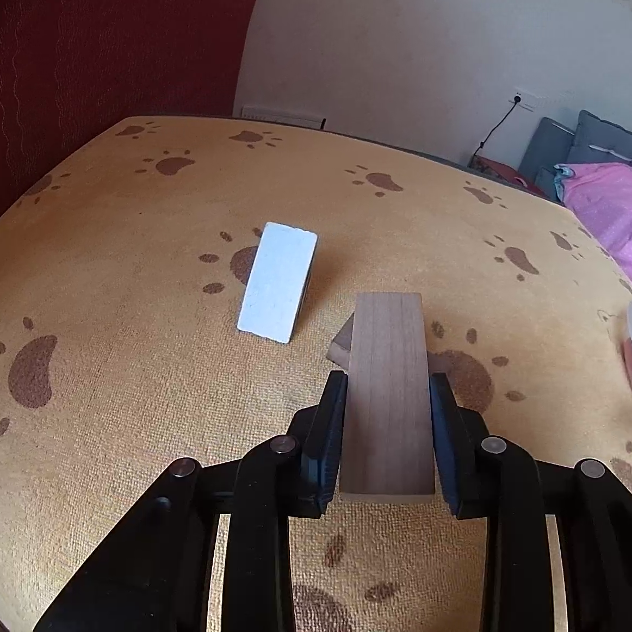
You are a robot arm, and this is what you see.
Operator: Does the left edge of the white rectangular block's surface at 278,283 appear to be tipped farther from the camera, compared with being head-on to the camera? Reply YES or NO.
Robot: YES
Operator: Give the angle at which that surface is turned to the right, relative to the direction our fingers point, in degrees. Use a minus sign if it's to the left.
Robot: 7
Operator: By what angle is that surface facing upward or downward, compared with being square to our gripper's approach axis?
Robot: Upward by 20°.
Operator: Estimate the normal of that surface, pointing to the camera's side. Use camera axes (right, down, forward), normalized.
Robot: (-0.08, -0.02, -1.00)
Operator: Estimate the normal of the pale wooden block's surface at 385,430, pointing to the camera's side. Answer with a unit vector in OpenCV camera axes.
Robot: (-0.13, -0.64, -0.75)
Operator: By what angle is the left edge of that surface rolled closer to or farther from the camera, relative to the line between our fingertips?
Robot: Closer to the camera by 1°.
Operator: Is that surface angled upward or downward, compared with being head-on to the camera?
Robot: Upward.
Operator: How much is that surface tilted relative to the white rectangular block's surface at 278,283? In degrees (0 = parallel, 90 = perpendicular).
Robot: 39°.
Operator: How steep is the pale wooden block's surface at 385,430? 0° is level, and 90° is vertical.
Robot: 17°.
